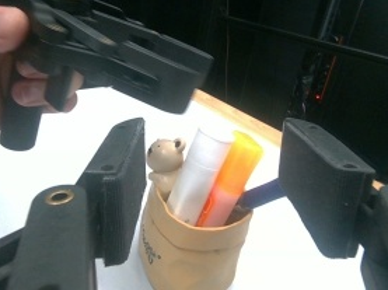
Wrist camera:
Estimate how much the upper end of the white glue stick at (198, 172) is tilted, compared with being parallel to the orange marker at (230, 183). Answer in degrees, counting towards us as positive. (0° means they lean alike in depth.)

2

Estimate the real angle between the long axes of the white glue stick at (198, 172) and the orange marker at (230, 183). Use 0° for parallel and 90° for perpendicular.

2 deg

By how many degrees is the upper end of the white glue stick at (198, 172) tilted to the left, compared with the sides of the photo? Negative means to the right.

-23

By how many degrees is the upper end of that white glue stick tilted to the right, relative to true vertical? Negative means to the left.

10

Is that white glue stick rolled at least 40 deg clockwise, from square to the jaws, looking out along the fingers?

Nope

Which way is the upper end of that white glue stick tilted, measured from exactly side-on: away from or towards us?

Towards

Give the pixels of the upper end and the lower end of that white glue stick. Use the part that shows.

(218, 126) and (178, 219)

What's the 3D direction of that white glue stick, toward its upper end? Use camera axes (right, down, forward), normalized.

x=0.35, y=-0.87, z=-0.36

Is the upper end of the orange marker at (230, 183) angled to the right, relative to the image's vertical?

Yep

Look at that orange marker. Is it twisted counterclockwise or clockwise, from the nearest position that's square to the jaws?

CW

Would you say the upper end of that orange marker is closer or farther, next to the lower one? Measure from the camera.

Closer

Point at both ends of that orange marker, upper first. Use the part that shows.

(252, 137) and (207, 231)

